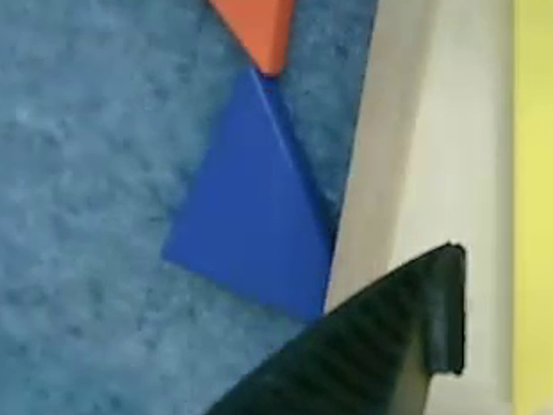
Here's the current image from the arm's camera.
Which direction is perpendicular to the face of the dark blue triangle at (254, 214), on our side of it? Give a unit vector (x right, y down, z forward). (-0.36, 0.33, -0.87)
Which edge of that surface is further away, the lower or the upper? lower
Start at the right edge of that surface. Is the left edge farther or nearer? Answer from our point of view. farther
